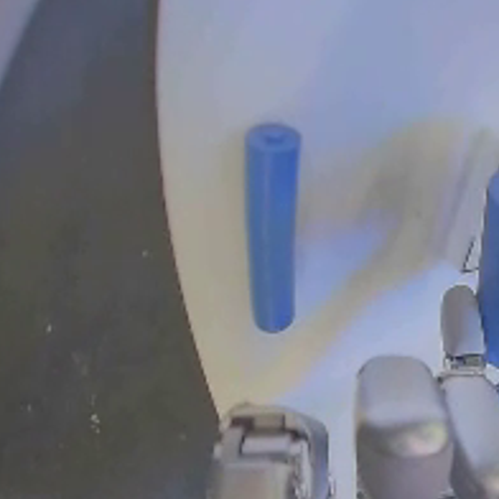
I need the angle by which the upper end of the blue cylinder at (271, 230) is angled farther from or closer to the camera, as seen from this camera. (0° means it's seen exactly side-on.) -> closer by 34°
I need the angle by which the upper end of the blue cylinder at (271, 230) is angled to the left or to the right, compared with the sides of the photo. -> 0°
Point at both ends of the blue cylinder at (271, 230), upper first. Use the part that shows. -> (275, 125) and (275, 331)
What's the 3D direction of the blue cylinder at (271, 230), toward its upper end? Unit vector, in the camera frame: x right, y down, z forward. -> (-0.08, -0.82, -0.57)
